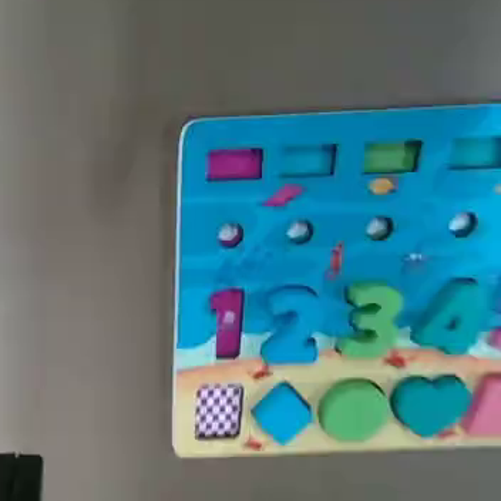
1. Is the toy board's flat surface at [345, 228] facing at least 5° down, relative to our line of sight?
yes
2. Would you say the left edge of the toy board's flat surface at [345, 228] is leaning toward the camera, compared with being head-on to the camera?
yes
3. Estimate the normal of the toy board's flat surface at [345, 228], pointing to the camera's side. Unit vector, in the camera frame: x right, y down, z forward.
[0.30, 0.24, -0.92]
